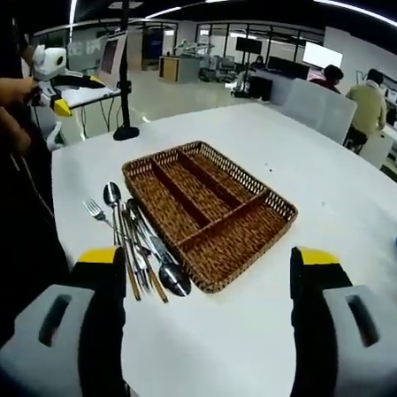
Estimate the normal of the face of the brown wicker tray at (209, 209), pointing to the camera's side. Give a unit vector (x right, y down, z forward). [0.07, -0.68, -0.73]
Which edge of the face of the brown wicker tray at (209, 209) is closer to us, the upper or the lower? The lower edge.
